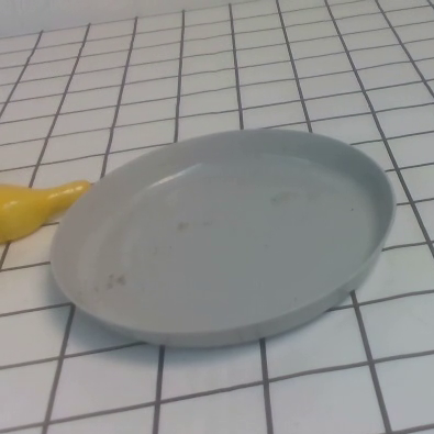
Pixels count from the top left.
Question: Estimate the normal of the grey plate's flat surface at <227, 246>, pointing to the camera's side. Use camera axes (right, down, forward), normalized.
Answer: [-0.18, -0.81, -0.56]

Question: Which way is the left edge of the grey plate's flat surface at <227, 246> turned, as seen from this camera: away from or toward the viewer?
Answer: away

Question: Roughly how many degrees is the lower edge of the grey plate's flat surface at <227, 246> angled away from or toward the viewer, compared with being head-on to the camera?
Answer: toward by 53 deg

